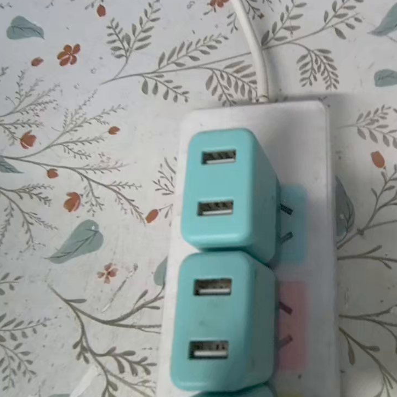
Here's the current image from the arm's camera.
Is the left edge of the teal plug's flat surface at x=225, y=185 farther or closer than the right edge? farther
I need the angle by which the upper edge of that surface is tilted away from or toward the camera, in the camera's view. away by 22°
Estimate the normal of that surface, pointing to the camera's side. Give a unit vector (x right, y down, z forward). [-0.38, -0.32, -0.87]
